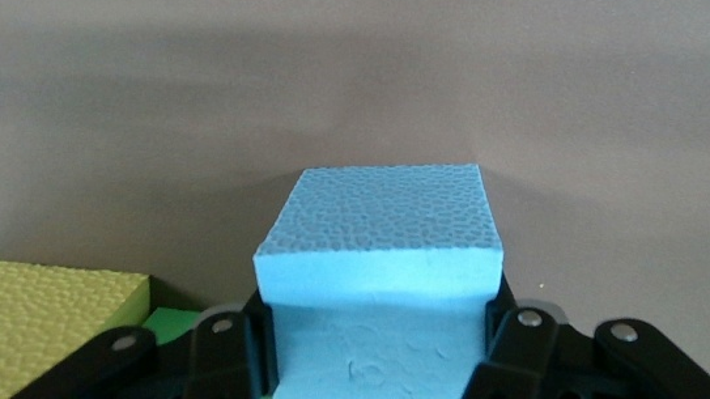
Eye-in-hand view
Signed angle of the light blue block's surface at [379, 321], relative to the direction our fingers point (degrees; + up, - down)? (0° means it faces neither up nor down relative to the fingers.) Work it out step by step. Normal (right, down, forward): (-0.08, 0.44, -0.90)
Fingers: (0.12, -0.33, 0.94)
Result: -7
